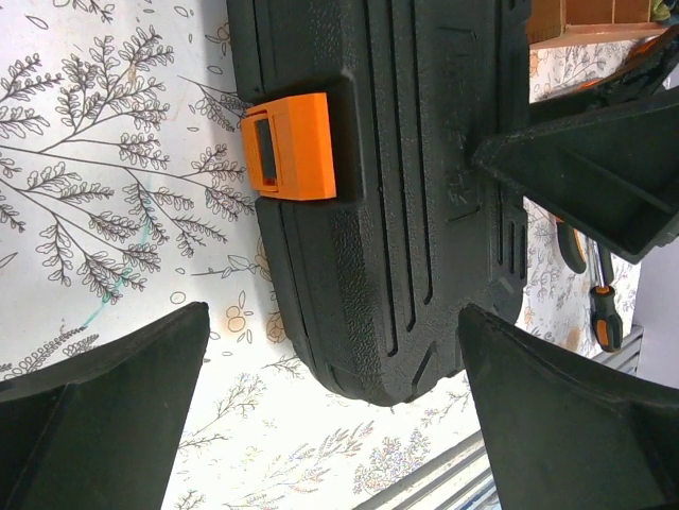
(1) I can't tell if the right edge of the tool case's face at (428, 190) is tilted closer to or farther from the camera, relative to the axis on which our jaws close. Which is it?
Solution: farther
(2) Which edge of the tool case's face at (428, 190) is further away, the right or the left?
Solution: right
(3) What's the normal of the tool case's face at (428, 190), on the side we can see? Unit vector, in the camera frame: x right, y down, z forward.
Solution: x=0.62, y=0.14, z=-0.77
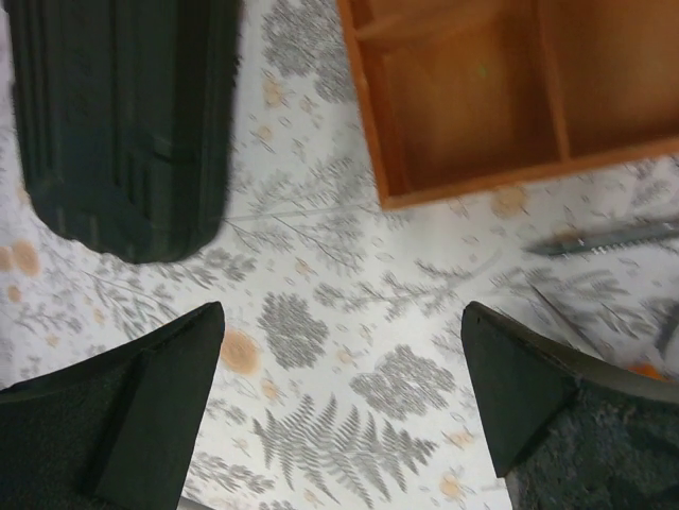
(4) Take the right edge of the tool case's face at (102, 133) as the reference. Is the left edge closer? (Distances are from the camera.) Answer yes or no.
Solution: no
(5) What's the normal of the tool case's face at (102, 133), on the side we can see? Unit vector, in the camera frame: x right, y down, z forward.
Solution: x=-0.38, y=0.23, z=-0.90
